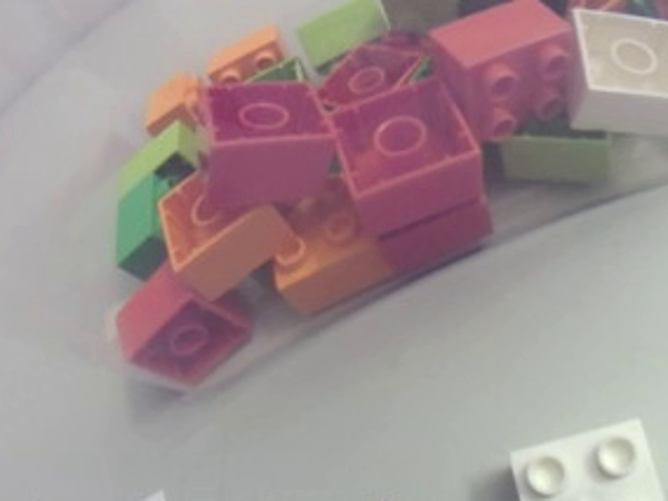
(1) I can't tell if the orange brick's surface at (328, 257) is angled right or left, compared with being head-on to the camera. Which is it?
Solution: Right.
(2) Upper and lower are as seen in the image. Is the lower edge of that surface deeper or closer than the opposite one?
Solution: Deeper.
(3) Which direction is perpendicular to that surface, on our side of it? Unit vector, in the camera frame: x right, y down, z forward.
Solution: x=0.28, y=0.79, z=-0.54
